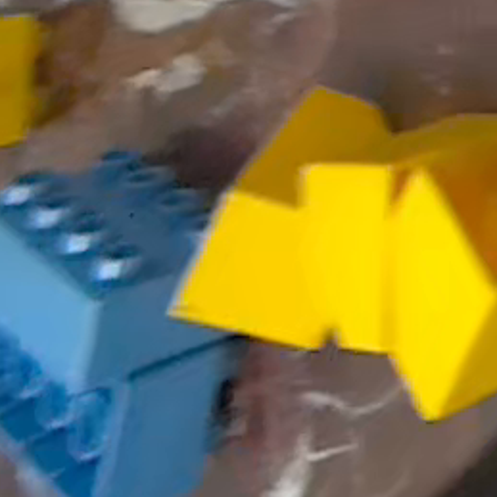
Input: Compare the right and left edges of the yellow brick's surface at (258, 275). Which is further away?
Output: the left edge
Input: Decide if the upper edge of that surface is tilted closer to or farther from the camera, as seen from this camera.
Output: closer to the camera
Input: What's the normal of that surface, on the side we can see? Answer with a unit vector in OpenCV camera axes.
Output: [-0.45, 0.61, -0.66]
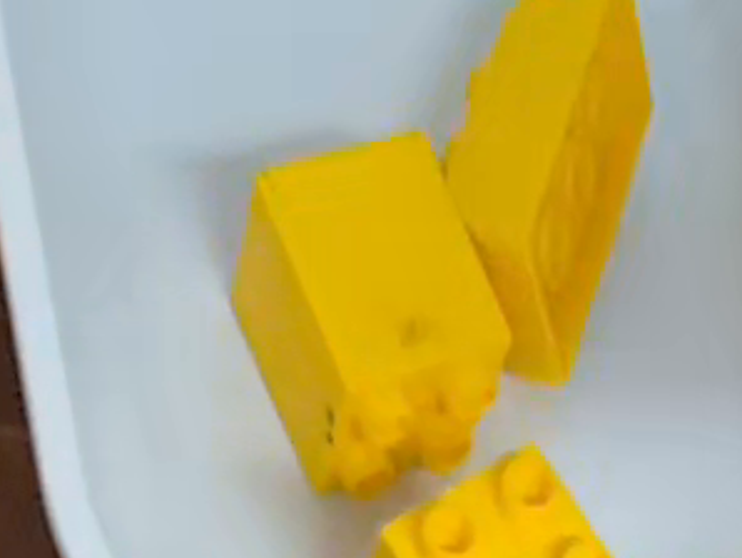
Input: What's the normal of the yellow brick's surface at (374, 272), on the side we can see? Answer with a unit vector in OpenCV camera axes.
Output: [0.18, -0.55, -0.81]
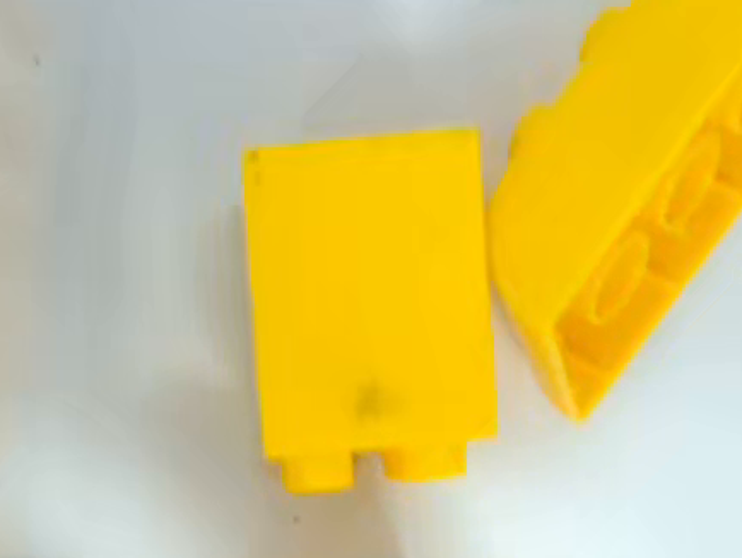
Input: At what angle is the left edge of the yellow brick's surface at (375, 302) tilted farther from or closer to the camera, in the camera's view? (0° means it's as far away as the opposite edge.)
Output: 6° closer to the camera
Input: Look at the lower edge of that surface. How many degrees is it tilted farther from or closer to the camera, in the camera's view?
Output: 7° closer to the camera
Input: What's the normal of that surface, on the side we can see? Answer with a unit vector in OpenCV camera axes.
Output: [0.11, -0.14, -0.98]
